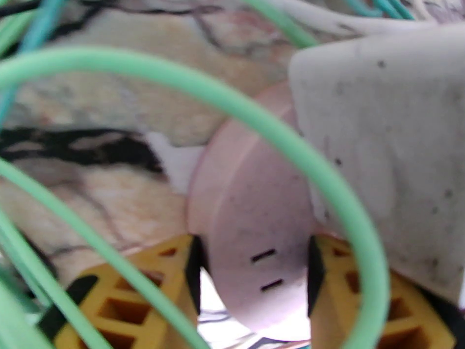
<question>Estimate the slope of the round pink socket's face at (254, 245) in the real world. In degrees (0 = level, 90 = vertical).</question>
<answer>11 deg</answer>
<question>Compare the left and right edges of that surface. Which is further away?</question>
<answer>The right edge</answer>
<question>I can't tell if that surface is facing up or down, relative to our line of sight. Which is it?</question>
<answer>Down</answer>
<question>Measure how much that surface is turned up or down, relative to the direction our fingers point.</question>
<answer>Up by 23 deg</answer>
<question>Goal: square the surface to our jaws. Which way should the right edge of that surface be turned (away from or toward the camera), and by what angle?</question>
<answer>Turn it toward the camera by 17 deg</answer>
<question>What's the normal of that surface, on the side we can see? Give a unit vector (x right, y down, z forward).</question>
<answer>[0.27, 0.31, -0.91]</answer>
